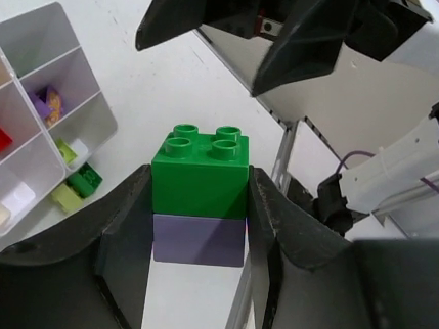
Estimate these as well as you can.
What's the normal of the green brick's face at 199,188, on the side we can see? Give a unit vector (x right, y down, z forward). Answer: x=-0.06, y=0.32, z=-0.95
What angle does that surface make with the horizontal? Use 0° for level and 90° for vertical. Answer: 65 degrees
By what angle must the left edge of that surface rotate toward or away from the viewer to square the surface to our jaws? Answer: turn it toward the viewer by 3 degrees
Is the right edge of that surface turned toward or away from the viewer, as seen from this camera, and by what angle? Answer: toward by 7 degrees
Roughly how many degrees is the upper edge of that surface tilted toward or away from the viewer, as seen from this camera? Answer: toward by 22 degrees
